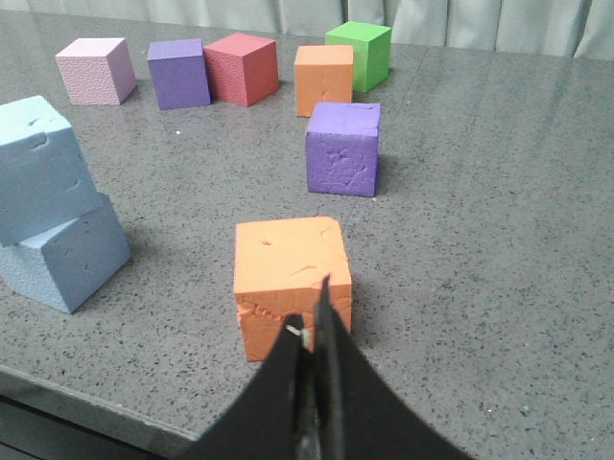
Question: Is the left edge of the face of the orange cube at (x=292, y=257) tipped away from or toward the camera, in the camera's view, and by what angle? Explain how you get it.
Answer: Normal (right, down, forward): [-0.01, -0.77, -0.64]
Result: 3 degrees away

